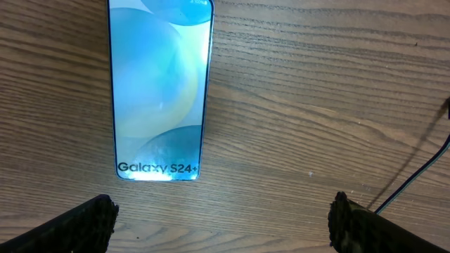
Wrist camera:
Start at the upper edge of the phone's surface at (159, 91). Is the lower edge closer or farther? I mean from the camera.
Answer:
Farther
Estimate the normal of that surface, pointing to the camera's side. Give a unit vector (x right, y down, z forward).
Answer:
x=0.14, y=0.35, z=-0.92
